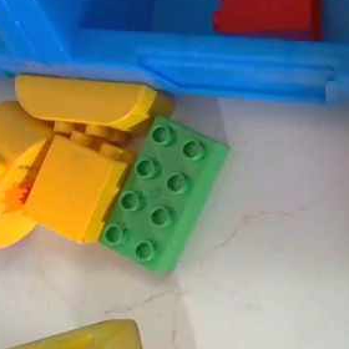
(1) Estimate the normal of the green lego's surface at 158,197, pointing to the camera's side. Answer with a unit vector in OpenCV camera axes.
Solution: x=-0.40, y=-0.09, z=-0.91
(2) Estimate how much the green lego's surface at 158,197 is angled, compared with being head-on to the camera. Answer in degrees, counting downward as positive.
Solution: -3
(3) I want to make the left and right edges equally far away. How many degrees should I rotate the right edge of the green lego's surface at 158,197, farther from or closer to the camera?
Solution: turn it 25° farther from the camera
